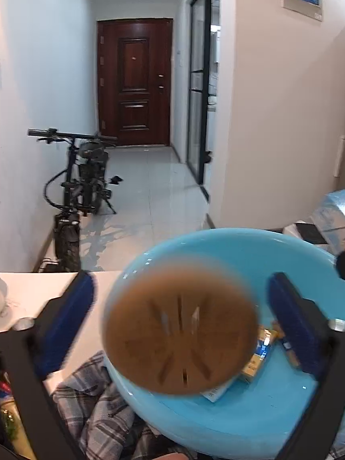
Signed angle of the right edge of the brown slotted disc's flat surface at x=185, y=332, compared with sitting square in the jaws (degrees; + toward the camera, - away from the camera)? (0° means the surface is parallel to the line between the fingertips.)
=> 0
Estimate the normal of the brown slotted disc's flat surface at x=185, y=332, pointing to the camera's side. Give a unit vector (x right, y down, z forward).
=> x=-0.02, y=0.03, z=-1.00
